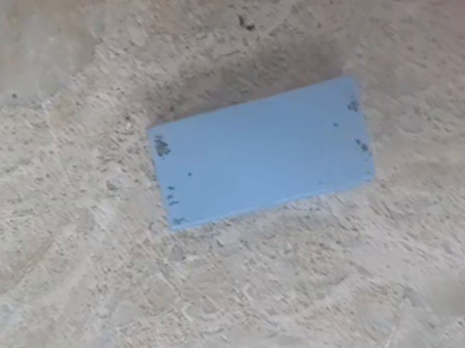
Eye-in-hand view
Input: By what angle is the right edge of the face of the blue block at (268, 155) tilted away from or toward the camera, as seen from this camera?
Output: Away by 5 degrees.
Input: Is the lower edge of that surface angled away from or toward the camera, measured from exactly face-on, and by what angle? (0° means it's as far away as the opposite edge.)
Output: Away by 3 degrees.
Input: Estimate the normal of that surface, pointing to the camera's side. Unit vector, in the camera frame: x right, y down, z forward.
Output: [0.04, 0.07, -1.00]
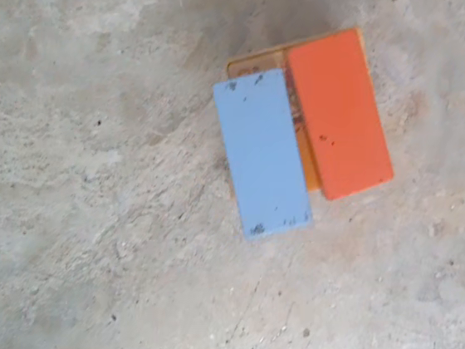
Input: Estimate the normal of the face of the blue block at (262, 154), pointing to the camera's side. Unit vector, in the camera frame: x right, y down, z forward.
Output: [0.03, 0.17, -0.99]
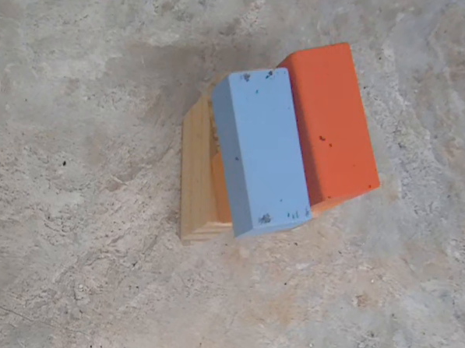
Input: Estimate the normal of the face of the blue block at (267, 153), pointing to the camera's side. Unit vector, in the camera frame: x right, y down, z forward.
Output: [0.50, -0.31, -0.81]
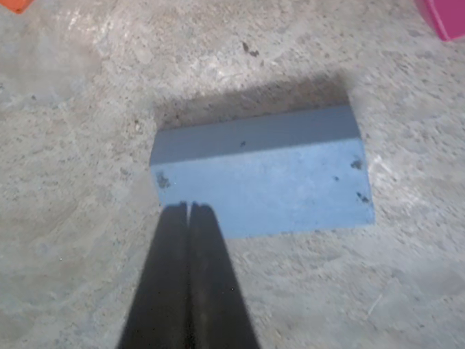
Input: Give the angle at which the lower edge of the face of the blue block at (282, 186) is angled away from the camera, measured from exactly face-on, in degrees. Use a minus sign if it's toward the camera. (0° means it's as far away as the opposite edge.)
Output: 43
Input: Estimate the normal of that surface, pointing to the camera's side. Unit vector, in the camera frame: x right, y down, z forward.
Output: [-0.05, 0.66, -0.75]
